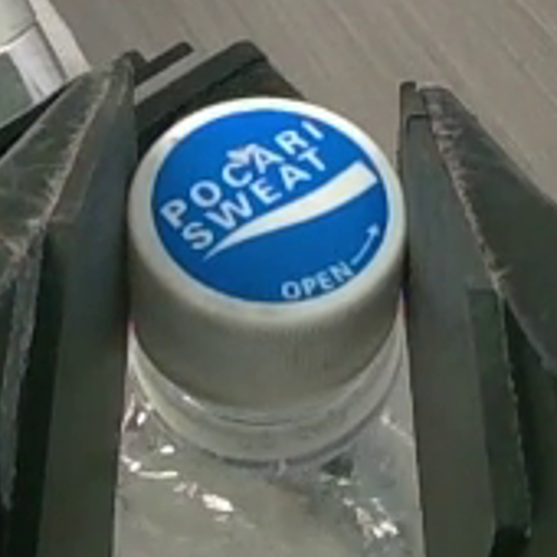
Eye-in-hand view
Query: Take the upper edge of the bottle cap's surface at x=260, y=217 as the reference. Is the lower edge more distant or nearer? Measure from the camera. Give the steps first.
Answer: Normal (right, down, forward): x=0.08, y=-0.51, z=-0.86
Result: Nearer.
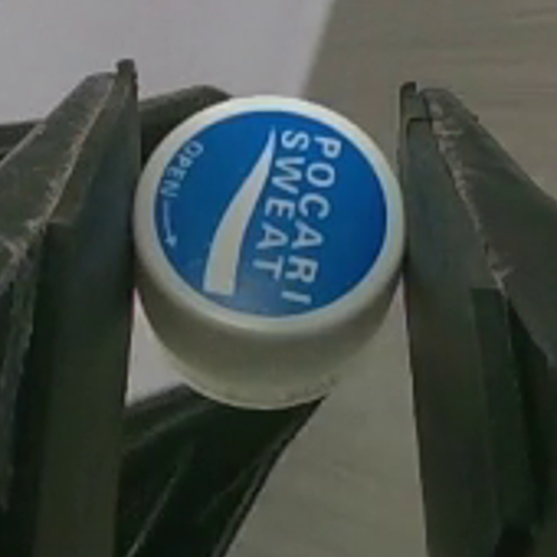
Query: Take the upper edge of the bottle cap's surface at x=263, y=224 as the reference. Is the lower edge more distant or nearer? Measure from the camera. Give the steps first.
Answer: Normal (right, down, forward): x=0.14, y=-0.43, z=-0.89
Result: Nearer.
